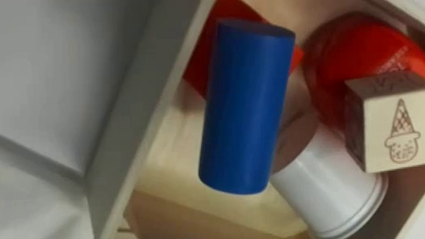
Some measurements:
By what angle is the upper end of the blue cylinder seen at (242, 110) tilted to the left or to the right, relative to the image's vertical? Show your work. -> Ends: upper (254, 21); lower (231, 193)
Result: 8 degrees right.
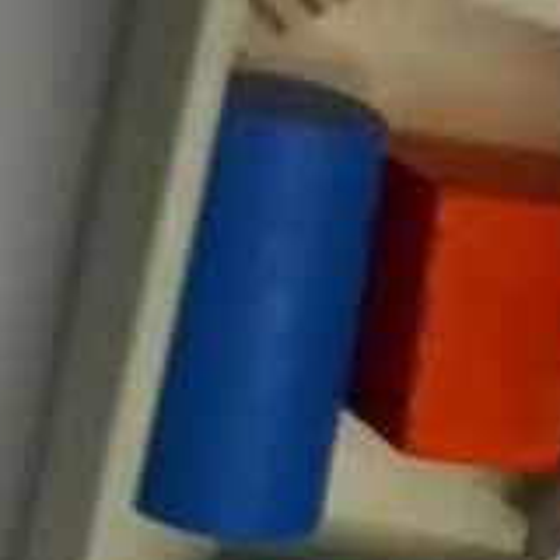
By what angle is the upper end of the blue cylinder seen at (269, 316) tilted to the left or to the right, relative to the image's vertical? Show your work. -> Ends: upper (316, 87); lower (224, 540)
Result: 11 degrees right.
